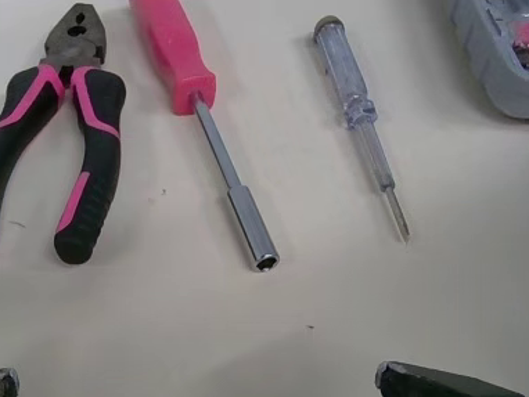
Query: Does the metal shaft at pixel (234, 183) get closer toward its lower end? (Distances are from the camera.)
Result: Yep
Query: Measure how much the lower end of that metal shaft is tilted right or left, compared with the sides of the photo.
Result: Right by 24 deg
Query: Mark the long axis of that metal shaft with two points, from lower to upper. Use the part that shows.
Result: (271, 268) and (194, 93)
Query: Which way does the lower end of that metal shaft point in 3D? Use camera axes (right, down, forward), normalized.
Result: x=0.36, y=0.74, z=-0.56
